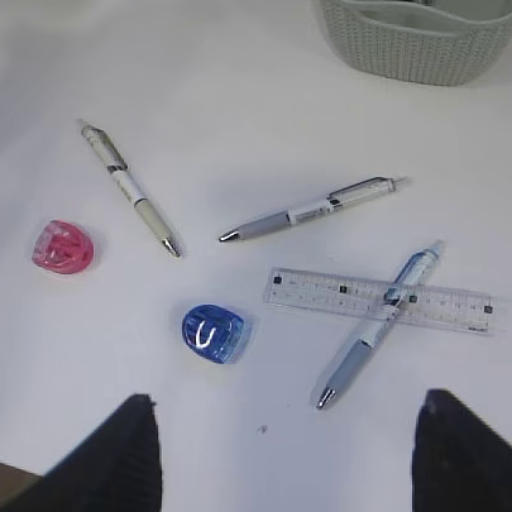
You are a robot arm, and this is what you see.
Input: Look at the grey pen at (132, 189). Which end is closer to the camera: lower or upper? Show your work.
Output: Ends: upper (81, 117); lower (179, 256)
Axis, lower to upper (right, down, forward): x=-0.56, y=-0.75, z=0.36
Result: the lower end
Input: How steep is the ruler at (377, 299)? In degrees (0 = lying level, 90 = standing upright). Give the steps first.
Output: Ends: right (495, 314); left (266, 284)
Axis, left to right (right, down, forward): x=0.96, y=0.12, z=-0.25
Up: x=-0.16, y=-0.33, z=-0.93
Result: 2 deg
